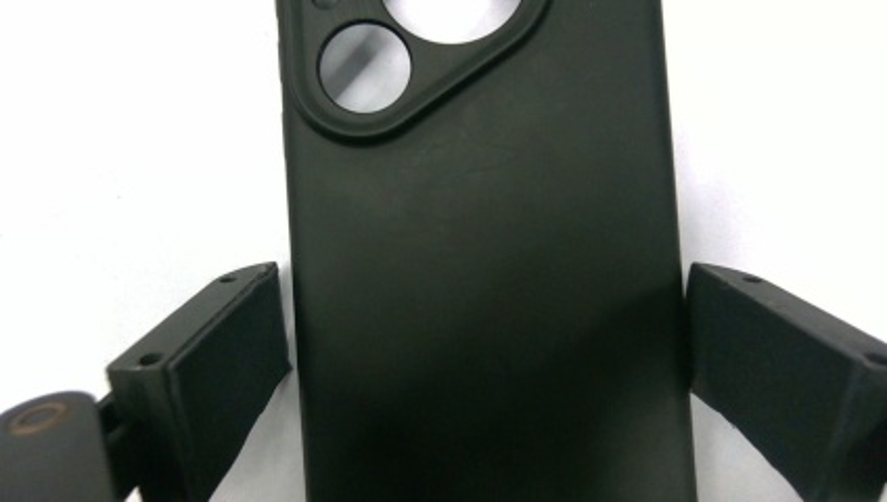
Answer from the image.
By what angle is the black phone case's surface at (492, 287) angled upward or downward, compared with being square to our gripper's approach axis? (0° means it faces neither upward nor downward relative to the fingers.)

up by 17 degrees

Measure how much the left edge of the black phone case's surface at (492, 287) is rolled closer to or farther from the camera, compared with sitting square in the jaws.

0 degrees

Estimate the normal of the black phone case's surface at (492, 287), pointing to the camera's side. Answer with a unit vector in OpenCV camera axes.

x=0.00, y=0.01, z=-1.00

